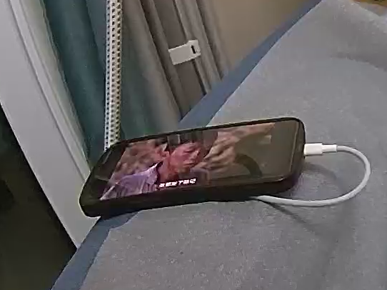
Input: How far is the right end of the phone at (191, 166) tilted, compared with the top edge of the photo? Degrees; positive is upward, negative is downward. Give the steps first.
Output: Ends: right (306, 152); left (77, 186)
Result: 8
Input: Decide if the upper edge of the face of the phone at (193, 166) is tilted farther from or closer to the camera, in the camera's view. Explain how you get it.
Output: Normal (right, down, forward): (-0.25, -0.83, -0.50)
Result: farther from the camera
